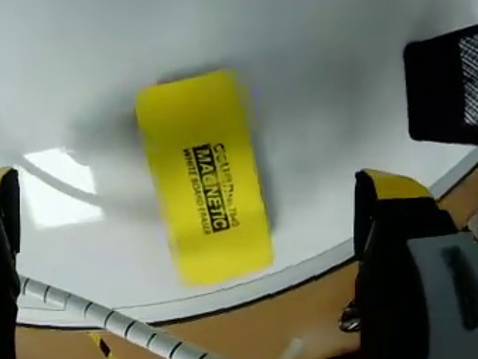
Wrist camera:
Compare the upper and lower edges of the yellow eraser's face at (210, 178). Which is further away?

lower

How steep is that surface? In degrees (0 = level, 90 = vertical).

3°

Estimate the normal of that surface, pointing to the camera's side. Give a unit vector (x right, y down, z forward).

x=0.18, y=0.26, z=-0.95

